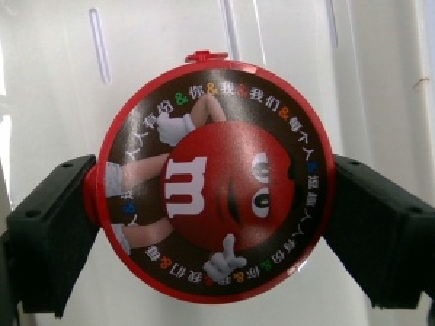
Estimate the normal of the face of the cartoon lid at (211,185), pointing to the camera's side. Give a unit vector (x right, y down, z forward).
x=0.18, y=0.11, z=-0.98
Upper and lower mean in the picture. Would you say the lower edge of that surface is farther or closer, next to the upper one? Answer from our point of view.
Farther
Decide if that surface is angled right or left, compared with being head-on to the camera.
Right
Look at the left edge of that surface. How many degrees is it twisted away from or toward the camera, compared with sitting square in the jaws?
3 degrees toward the camera
